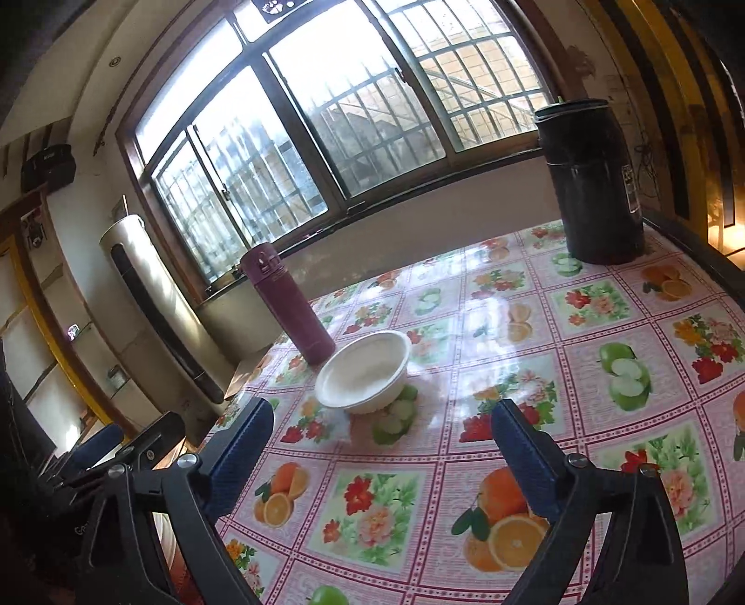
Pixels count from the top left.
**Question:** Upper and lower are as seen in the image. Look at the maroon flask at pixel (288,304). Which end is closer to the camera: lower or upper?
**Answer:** The upper end

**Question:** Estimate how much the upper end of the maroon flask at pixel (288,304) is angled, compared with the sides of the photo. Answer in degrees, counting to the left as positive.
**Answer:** 35

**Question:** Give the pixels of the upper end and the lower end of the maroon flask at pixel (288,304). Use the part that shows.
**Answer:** (251,249) and (327,359)

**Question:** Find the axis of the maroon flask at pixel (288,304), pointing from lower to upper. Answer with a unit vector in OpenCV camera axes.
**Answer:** x=-0.46, y=-0.80, z=-0.39

